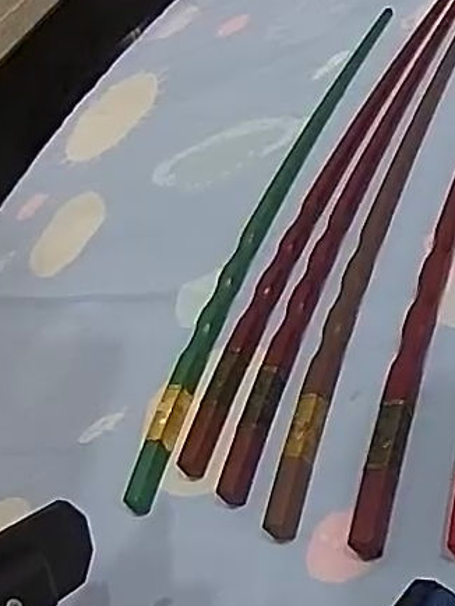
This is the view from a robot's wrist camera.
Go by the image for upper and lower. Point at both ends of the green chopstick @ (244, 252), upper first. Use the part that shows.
(390, 9) and (134, 512)
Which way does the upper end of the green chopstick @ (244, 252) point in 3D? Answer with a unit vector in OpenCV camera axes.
[0.39, -0.77, 0.51]
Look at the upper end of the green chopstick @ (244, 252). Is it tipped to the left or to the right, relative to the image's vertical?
to the right
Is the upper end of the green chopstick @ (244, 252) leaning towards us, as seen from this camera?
no
